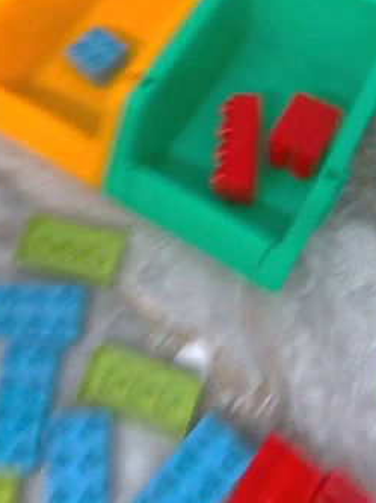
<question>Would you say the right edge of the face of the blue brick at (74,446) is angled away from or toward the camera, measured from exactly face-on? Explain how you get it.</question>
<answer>Normal (right, down, forward): (-0.12, -0.28, -0.95)
Result: Toward the camera.</answer>
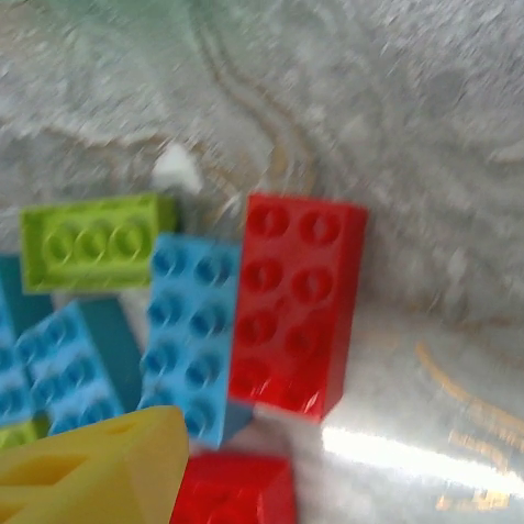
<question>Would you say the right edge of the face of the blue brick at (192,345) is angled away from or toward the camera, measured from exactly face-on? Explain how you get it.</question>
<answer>Normal (right, down, forward): (-0.49, 0.06, -0.87)
Result: Toward the camera.</answer>
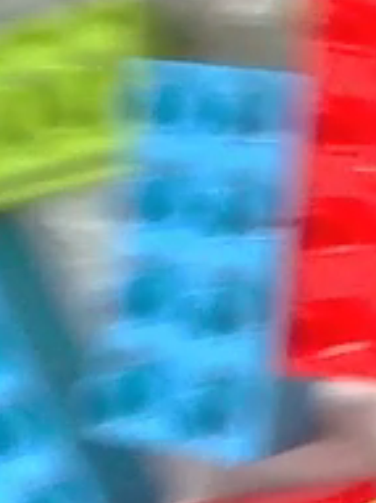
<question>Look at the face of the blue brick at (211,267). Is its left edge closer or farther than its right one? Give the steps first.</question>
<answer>Normal (right, down, forward): (-0.62, 0.02, -0.79)
Result: Farther.</answer>
